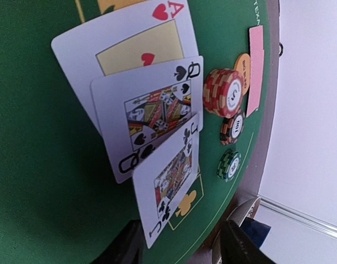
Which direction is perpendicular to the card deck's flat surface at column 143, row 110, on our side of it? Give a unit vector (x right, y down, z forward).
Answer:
x=0.72, y=0.29, z=-0.64
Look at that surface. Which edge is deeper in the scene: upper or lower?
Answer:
the lower edge
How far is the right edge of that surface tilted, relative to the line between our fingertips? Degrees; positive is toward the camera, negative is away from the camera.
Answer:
-49
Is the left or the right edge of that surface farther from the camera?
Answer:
the right edge
